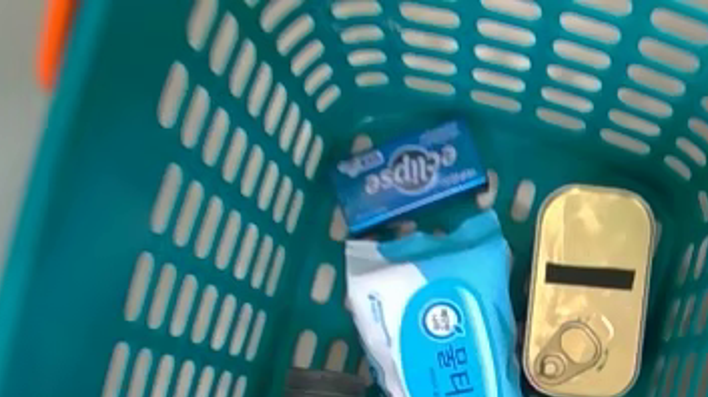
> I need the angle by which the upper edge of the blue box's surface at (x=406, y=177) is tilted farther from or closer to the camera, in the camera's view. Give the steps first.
Normal (right, down, forward): x=-0.17, y=-0.30, z=-0.94
Result: 19 degrees farther
